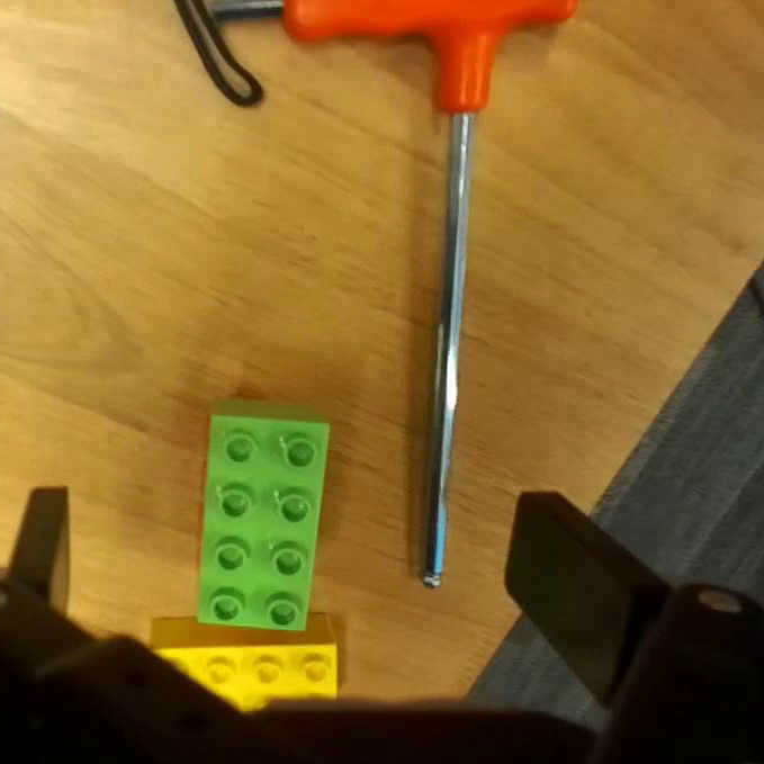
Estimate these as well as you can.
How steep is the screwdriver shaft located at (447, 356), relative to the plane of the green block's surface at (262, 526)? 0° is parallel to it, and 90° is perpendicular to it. 10°.
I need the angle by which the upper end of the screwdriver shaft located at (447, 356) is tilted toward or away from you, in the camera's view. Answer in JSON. {"direction": "toward", "degrees": 18}
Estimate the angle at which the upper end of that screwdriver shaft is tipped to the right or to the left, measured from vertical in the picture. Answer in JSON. {"direction": "right", "degrees": 4}
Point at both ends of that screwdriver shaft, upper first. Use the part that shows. (465, 113) and (429, 587)
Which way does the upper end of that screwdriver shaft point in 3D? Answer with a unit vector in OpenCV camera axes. [0.04, -0.95, -0.32]
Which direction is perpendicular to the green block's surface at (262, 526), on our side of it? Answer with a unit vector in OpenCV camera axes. [0.11, 0.14, -0.98]
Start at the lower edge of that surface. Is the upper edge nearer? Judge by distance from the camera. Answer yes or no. Yes.
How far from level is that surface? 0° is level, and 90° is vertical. 11°.
